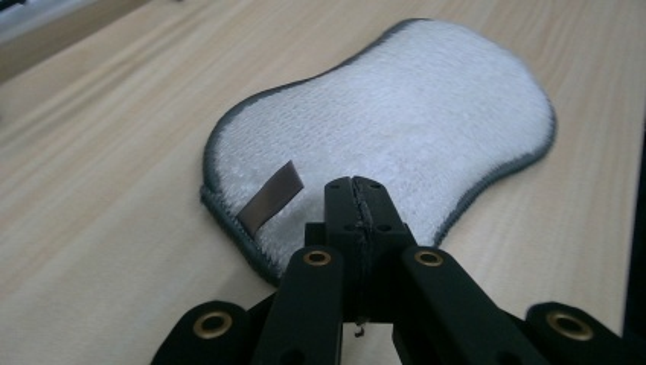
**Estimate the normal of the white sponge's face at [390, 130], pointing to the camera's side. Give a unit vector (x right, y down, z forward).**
[0.14, -0.46, -0.88]

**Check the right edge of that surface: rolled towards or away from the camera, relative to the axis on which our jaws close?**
away from the camera

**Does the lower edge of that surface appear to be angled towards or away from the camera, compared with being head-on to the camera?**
towards the camera

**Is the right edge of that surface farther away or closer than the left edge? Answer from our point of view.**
farther away

